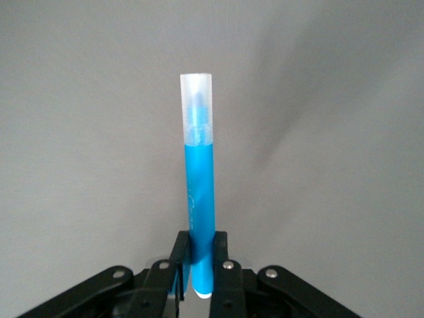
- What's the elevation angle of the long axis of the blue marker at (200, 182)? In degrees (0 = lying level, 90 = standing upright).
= 0°.
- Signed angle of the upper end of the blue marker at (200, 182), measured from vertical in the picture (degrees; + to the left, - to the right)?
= 2
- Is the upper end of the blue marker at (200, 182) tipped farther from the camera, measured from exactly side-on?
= No.
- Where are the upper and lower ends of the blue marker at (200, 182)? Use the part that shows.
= (197, 74) and (204, 298)
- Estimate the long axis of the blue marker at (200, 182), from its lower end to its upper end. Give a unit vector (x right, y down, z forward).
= (-0.01, -0.96, -0.29)
